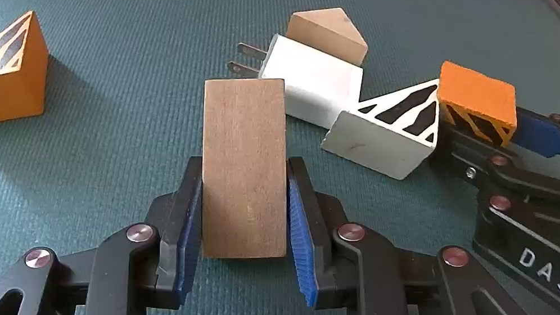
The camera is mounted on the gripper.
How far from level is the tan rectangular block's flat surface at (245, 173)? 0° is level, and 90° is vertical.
26 degrees
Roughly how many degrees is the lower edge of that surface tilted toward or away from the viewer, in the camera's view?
0 degrees
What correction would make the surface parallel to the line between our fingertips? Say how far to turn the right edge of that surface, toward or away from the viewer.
turn it away from the viewer by 1 degree
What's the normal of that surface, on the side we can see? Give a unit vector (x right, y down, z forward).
[0.09, -0.04, -1.00]
